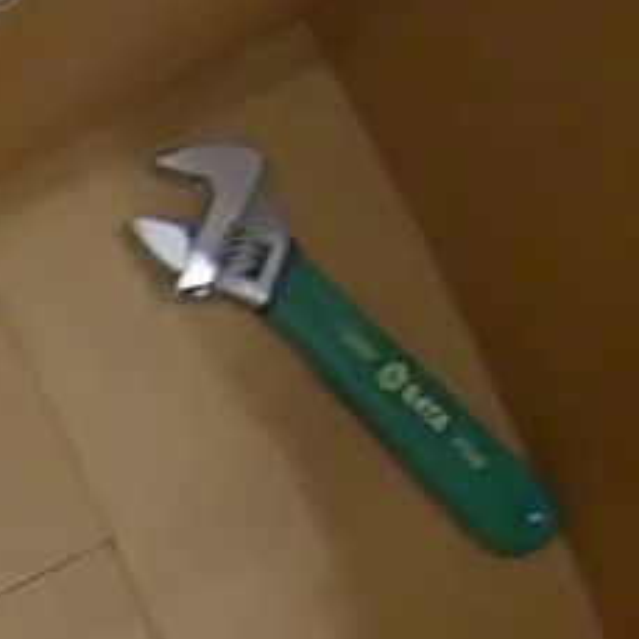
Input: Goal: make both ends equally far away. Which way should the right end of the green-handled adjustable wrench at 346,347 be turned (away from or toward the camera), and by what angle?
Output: turn it 7 degrees toward the camera
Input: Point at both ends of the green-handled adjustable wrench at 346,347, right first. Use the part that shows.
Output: 542,546 and 153,164
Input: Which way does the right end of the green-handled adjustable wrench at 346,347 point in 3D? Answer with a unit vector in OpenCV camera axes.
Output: (0.68, 0.73, 0.09)
